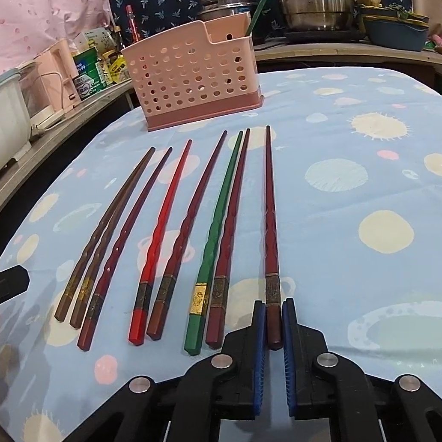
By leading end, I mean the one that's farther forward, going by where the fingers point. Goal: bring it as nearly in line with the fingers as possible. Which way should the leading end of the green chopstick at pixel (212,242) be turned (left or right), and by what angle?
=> turn it left by 1 degree
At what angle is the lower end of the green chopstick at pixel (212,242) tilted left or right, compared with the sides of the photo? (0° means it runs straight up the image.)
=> left by 13 degrees
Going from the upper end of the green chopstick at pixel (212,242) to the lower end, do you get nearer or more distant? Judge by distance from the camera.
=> nearer
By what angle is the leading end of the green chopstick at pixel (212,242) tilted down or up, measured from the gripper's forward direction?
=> up by 33 degrees
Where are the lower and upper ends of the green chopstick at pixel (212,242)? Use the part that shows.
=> (191,355) and (241,131)
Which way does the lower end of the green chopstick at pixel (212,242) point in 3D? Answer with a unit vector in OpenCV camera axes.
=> x=-0.15, y=0.68, z=-0.72
